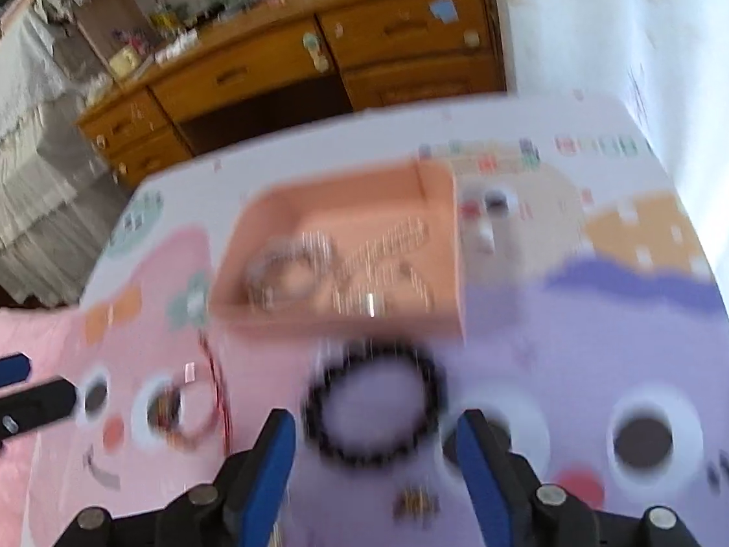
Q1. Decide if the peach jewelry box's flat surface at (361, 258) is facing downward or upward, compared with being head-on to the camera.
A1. Up.

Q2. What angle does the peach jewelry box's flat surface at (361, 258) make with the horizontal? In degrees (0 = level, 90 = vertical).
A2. 1 degree.

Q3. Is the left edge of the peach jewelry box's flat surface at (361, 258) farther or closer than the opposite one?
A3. Farther.

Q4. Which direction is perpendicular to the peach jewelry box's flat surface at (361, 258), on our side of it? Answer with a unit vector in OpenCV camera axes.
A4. x=-0.30, y=-0.59, z=-0.75

